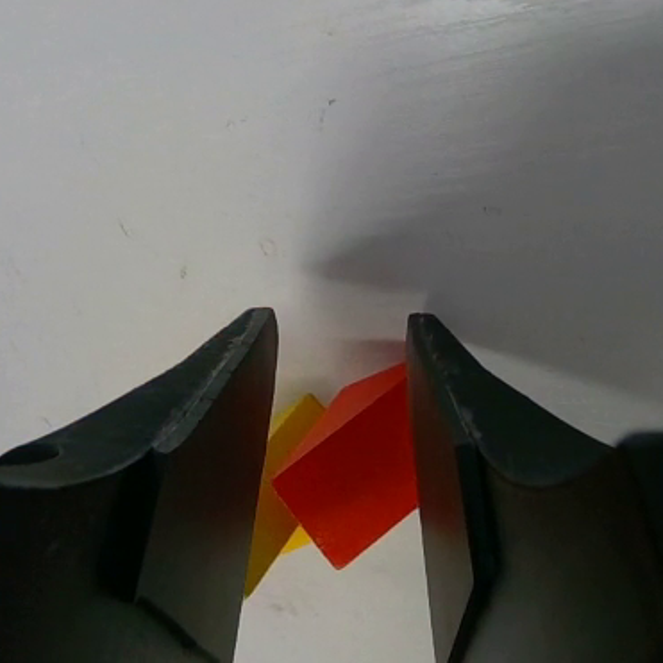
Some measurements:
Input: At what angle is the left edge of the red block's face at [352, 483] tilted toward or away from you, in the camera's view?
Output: 8° toward me
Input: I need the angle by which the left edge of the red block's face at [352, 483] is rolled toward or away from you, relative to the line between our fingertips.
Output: 9° toward me
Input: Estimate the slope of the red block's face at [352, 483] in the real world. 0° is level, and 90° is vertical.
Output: 47°
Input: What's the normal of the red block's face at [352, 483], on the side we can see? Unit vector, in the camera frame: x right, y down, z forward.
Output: x=0.10, y=0.02, z=-0.99
